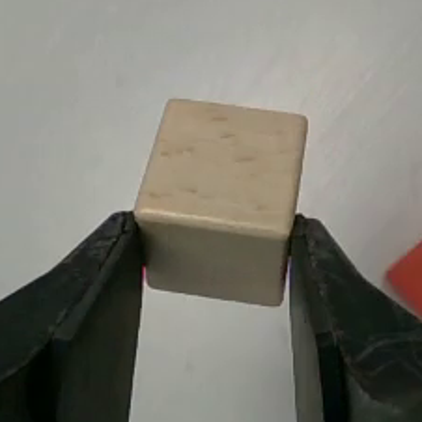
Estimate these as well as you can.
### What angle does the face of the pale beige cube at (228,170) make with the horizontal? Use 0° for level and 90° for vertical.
25°.

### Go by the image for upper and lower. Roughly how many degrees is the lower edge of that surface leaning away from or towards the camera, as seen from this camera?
32° towards the camera.

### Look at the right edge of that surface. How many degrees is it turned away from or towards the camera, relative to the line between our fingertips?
1° towards the camera.

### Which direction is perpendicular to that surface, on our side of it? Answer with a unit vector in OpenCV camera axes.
x=-0.05, y=-0.48, z=-0.87

